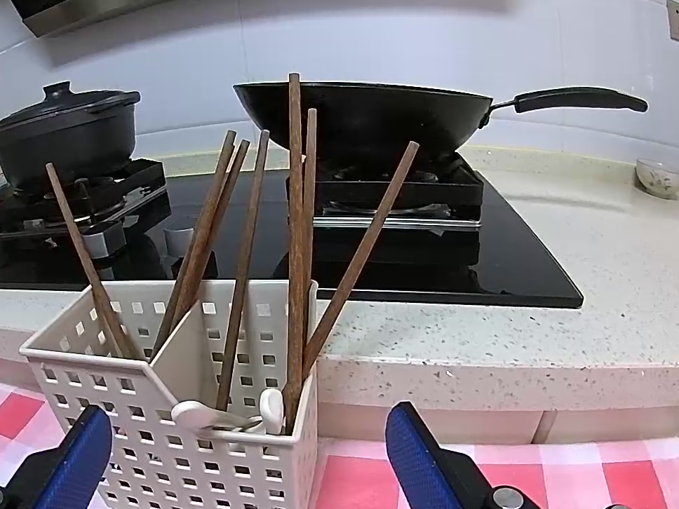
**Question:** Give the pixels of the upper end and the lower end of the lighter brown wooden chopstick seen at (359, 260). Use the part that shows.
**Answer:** (415, 142) and (298, 376)

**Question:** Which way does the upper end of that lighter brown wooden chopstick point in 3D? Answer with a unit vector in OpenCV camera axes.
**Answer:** (0.45, -0.89, -0.06)

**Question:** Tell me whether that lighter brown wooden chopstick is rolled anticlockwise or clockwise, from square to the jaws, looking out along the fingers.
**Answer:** Clockwise

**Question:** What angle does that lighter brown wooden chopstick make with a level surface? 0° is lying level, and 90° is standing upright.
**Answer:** 56 degrees

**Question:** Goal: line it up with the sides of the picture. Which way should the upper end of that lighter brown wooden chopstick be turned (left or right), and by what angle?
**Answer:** Turn it left by 27 degrees

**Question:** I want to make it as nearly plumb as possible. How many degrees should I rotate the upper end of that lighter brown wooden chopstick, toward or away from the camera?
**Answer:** Turn it toward the camera by 20 degrees

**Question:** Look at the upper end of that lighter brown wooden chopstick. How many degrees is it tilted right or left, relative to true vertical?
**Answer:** Right by 29 degrees

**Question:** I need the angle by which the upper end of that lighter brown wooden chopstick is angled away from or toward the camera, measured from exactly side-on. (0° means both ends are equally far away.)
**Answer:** Toward by 3 degrees

